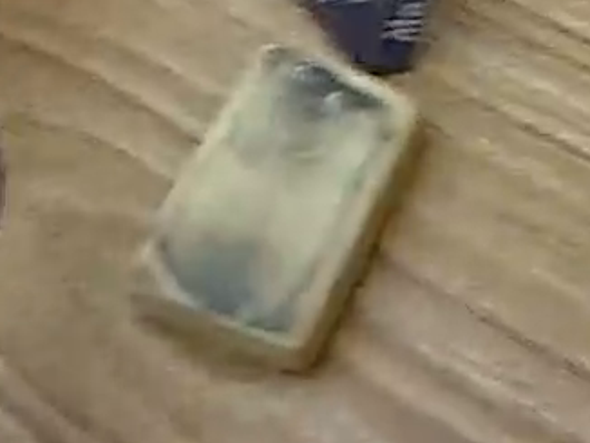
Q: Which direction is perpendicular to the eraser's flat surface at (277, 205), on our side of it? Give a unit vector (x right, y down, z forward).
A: x=-0.07, y=-0.44, z=-0.90
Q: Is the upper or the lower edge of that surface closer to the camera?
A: lower
